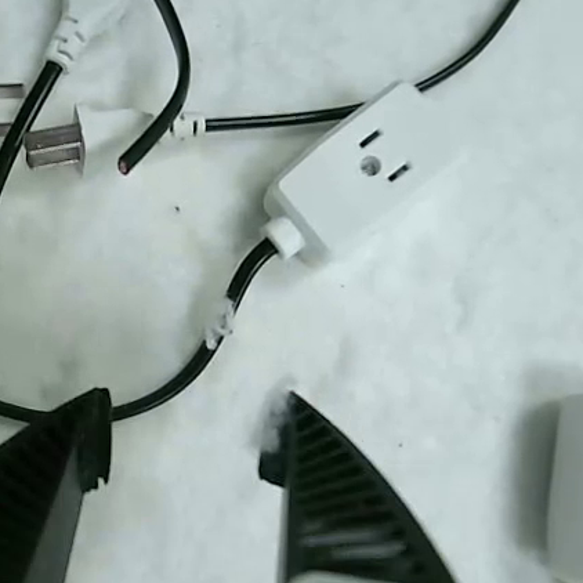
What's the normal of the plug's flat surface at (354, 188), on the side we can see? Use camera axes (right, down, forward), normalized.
x=0.22, y=-0.21, z=-0.95

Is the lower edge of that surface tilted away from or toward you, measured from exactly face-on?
Toward me.

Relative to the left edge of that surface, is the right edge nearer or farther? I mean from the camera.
Farther.

